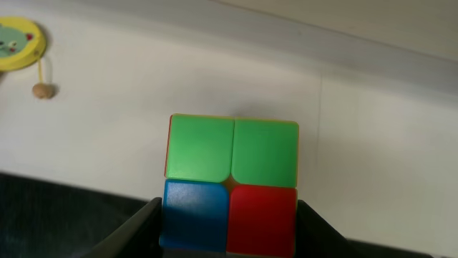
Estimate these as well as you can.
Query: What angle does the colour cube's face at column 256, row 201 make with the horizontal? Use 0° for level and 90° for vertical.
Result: 15 degrees
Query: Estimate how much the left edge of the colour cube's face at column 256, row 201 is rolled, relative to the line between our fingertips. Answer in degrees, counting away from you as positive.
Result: 2
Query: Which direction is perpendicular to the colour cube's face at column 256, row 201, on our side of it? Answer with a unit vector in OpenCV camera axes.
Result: [-0.03, -0.17, -0.98]
